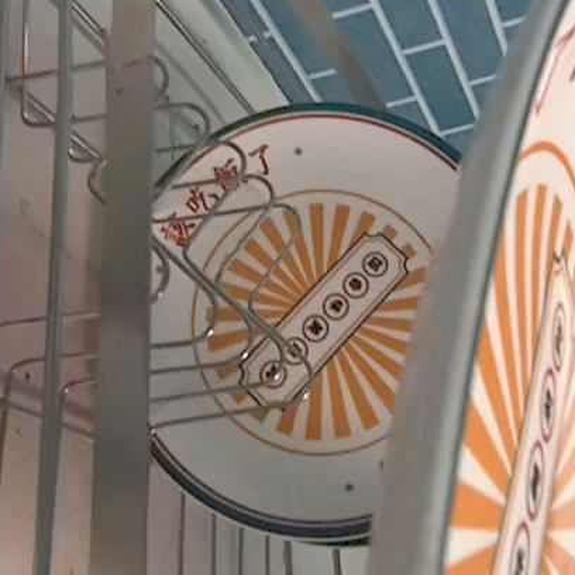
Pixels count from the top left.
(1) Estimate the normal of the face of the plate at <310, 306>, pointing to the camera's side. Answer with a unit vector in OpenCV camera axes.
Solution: [-0.01, -0.34, -0.94]
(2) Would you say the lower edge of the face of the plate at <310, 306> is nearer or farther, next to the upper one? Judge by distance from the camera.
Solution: Nearer.
